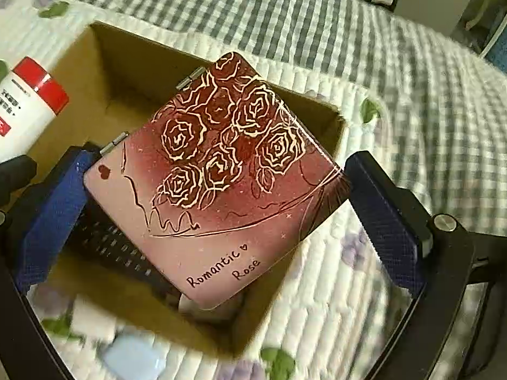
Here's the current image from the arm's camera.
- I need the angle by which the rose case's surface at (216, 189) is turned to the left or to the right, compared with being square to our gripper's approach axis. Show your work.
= Normal (right, down, forward): x=0.09, y=0.14, z=-0.99
Fingers: x=-0.09, y=-0.61, z=0.79
Result: 1 degree left
